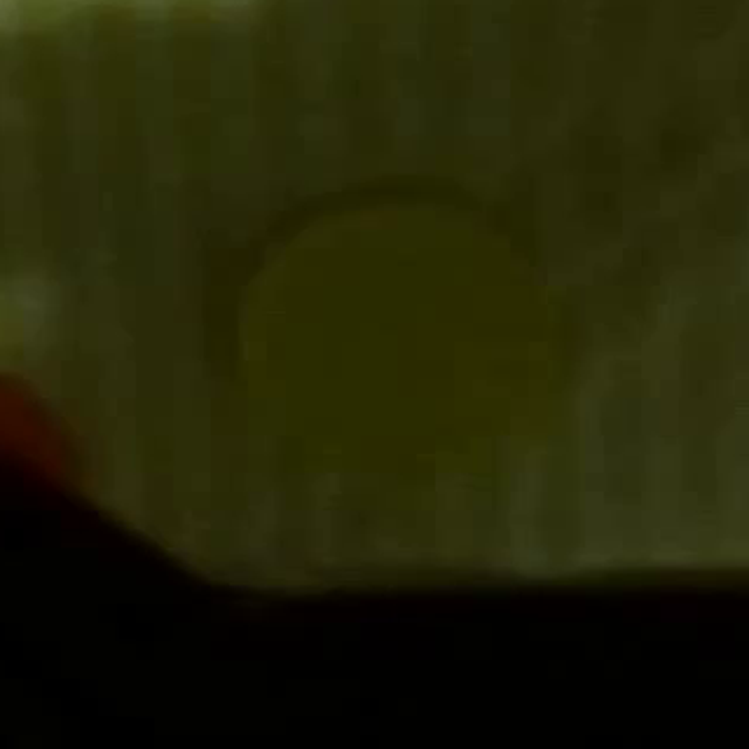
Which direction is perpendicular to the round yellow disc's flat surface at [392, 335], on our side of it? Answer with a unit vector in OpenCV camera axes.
[0.10, 0.58, -0.81]
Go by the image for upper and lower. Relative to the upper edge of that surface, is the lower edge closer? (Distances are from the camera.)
No
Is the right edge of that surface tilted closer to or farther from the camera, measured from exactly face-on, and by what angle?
Farther by 7°
